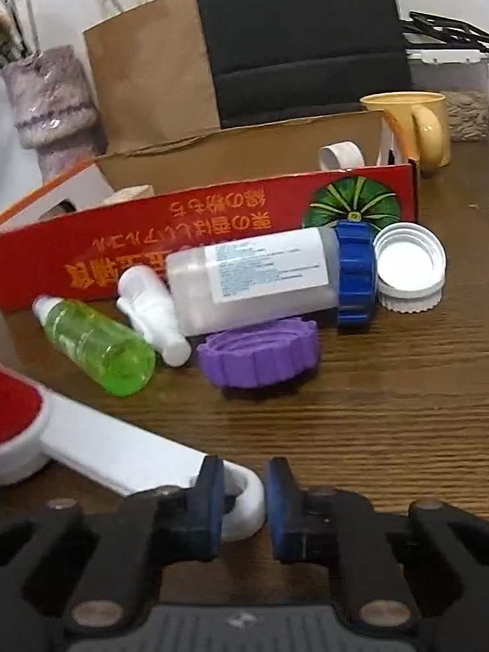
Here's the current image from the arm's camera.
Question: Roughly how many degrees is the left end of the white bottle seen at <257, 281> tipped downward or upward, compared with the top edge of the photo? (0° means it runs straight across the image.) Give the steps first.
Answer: Ends: left <171, 298>; right <343, 267>
Result: 10 degrees down

